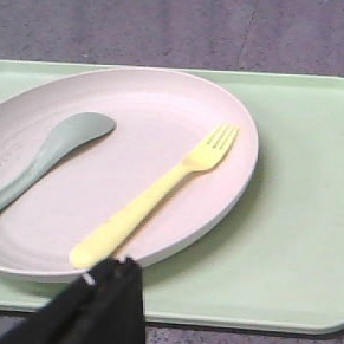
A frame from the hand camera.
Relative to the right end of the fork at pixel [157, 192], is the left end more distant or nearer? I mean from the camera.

Nearer.

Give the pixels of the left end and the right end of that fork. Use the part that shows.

[72, 265] and [235, 126]

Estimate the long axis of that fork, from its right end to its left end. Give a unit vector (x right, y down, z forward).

[-0.65, 0.56, -0.51]

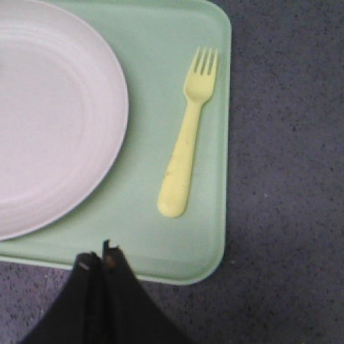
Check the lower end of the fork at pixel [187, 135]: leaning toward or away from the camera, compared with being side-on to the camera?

Toward the camera.

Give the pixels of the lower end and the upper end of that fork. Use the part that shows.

[168, 216] and [208, 48]

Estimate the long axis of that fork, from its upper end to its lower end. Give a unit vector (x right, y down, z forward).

[-0.21, 0.88, -0.42]

